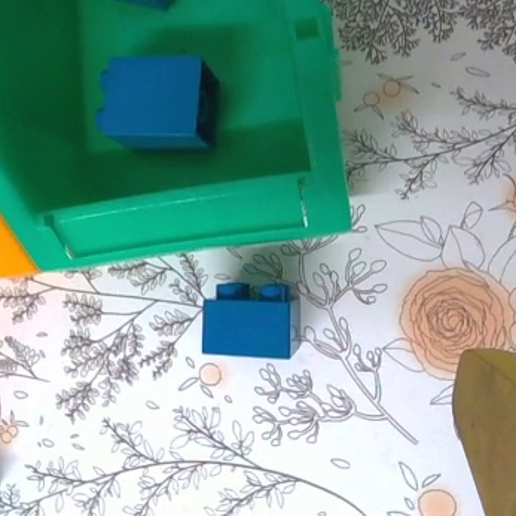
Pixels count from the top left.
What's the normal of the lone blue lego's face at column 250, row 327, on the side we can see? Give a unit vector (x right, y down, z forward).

(-0.17, 0.00, -0.99)

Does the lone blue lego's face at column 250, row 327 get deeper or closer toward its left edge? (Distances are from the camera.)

deeper

